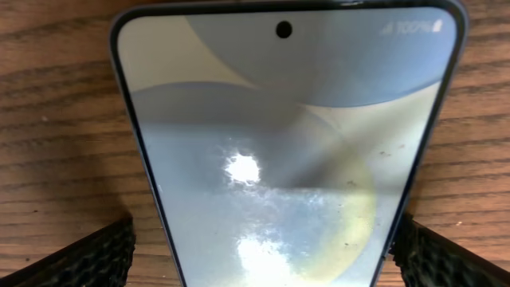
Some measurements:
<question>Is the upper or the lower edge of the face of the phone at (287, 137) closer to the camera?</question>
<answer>upper</answer>
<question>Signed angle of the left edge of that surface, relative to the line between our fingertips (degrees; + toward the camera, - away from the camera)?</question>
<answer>-1</answer>
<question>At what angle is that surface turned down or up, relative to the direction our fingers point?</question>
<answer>down by 6°</answer>
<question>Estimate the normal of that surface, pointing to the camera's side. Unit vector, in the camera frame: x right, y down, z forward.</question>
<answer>(-0.02, 0.53, -0.85)</answer>
